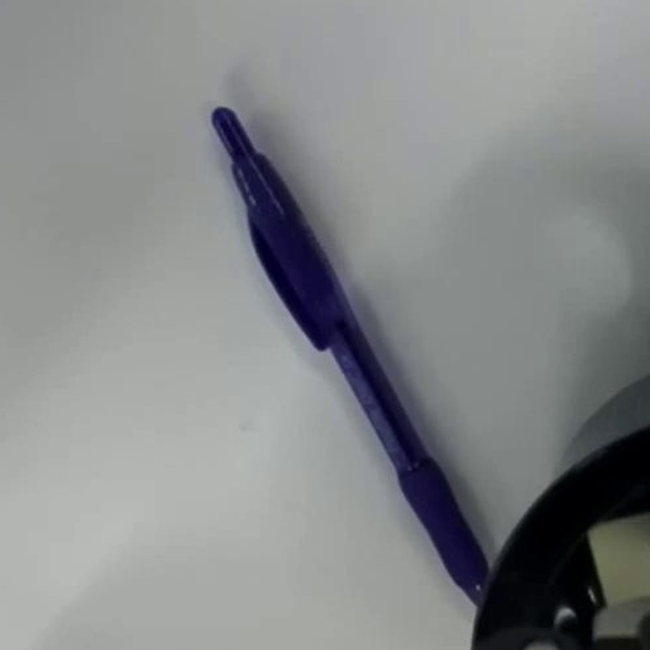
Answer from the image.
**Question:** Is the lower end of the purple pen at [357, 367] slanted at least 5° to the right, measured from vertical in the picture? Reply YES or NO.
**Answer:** YES

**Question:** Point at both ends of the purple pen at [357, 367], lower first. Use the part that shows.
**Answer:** [488, 596] and [210, 111]

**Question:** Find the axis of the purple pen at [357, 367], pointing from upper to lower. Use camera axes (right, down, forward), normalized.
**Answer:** [0.47, 0.88, -0.03]

